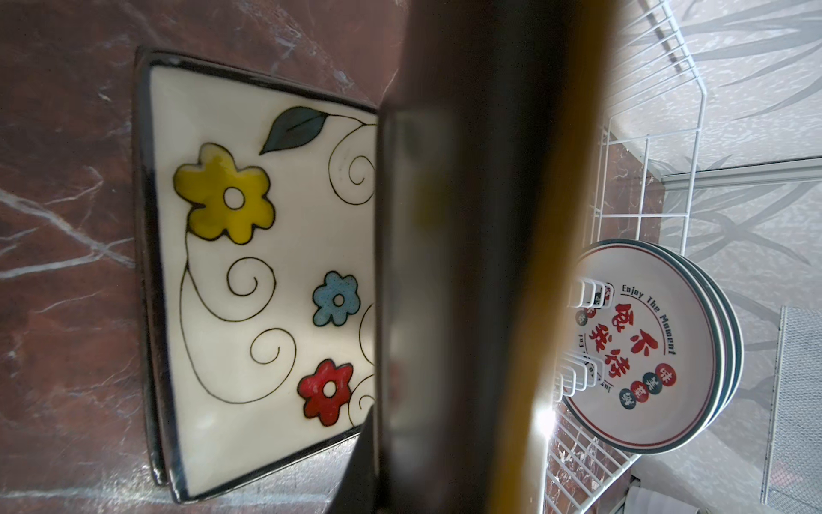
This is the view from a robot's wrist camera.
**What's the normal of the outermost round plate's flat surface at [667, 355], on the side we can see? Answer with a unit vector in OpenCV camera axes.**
[-0.96, -0.13, -0.24]

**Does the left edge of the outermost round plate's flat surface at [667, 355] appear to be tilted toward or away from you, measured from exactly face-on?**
away from me

